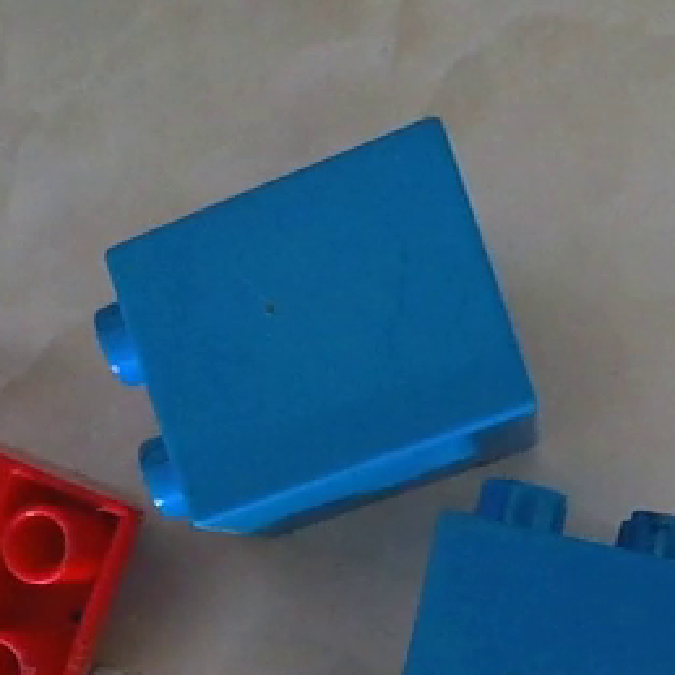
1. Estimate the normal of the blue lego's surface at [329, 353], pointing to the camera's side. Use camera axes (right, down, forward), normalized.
[-0.19, -0.22, -0.96]
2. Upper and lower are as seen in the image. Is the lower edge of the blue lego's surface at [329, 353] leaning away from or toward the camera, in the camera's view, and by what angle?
toward by 12°
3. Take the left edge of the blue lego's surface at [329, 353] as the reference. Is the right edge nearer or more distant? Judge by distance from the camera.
nearer
